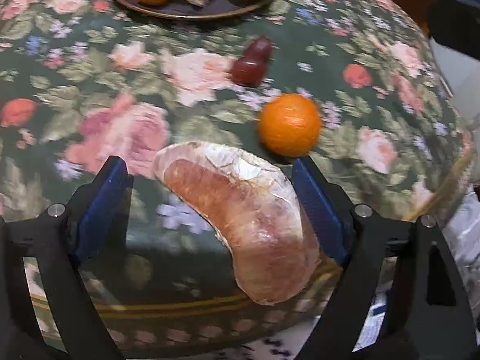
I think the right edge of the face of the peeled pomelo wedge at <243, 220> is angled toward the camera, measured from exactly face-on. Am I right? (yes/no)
yes
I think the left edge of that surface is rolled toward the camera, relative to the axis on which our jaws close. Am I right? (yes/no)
no
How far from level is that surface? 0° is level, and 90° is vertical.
31 degrees
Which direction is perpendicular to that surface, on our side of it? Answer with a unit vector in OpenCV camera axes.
(-0.27, 0.01, -0.96)
